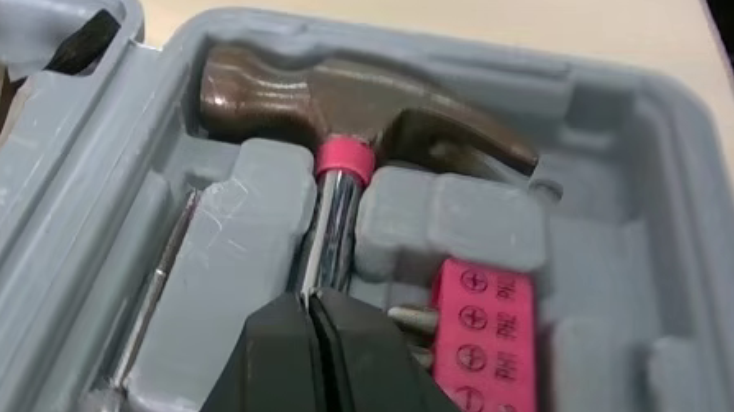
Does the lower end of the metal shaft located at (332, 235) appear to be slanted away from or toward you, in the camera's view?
toward
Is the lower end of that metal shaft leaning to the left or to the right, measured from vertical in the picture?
left
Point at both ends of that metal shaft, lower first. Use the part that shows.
(317, 298) and (346, 172)
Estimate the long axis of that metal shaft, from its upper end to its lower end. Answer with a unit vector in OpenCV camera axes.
x=-0.14, y=0.74, z=-0.66
